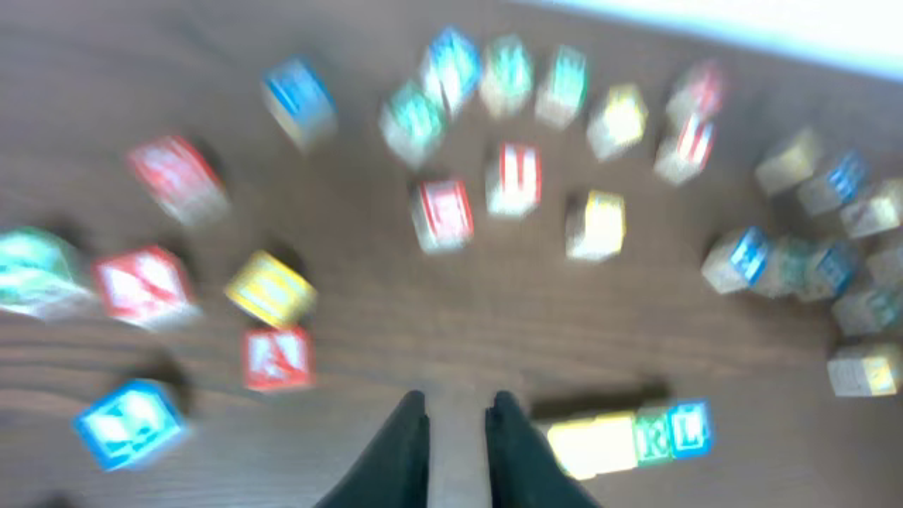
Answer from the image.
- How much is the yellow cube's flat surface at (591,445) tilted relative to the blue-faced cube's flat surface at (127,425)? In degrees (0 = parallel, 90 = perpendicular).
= 1 deg
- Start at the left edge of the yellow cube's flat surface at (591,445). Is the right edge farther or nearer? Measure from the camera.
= Farther
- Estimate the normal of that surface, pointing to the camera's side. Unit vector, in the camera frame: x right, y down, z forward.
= (0.29, -0.28, -0.91)
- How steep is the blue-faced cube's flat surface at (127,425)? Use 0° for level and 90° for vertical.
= 0 deg
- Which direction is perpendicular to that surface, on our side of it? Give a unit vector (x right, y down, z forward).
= (0.30, -0.28, -0.91)
